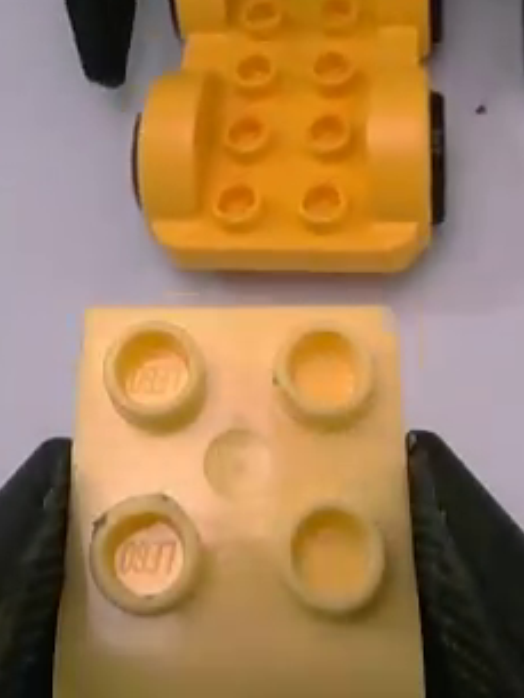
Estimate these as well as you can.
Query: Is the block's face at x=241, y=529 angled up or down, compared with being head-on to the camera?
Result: up
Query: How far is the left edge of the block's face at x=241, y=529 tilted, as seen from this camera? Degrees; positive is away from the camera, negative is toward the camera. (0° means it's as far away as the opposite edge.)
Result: 4
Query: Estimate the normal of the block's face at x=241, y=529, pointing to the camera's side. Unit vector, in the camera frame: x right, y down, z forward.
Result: [-0.05, -0.32, -0.95]
